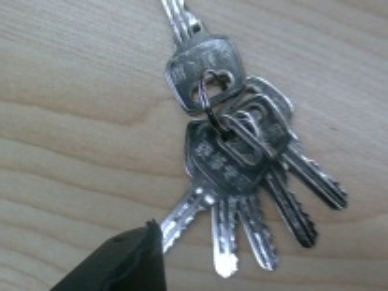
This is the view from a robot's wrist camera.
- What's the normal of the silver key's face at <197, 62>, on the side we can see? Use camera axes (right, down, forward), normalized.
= [-0.23, -0.10, -0.97]
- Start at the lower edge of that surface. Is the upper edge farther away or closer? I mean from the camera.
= Farther away
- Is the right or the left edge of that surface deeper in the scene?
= Left
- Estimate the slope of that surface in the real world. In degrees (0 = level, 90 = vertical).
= 3 degrees
